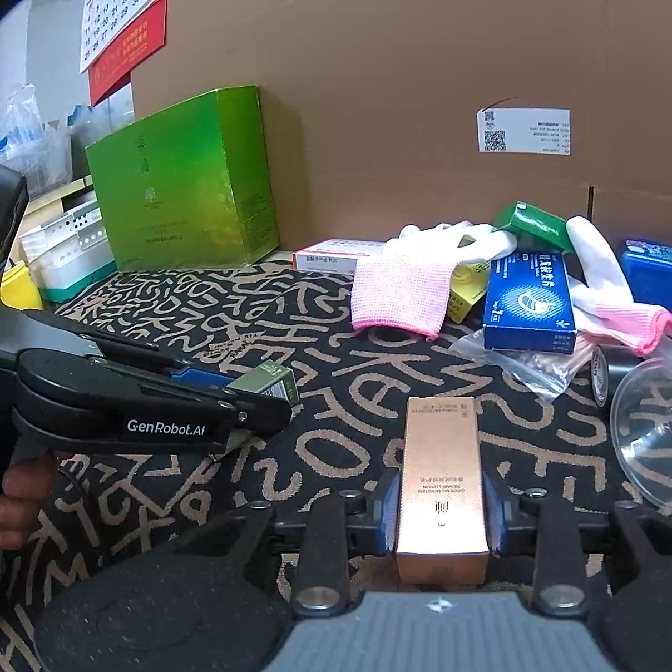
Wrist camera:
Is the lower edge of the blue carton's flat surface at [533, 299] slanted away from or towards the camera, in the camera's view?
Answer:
Towards.
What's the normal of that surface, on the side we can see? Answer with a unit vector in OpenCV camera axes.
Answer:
(-0.21, -0.80, -0.56)
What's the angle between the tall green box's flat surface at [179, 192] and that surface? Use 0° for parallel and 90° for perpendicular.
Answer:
87°.
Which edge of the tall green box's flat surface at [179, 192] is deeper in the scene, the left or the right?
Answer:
Left.
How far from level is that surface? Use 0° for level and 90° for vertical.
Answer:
87°.
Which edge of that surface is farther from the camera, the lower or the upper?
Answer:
Lower.
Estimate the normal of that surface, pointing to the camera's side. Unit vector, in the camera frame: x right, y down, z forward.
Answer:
(-0.40, 0.55, -0.73)
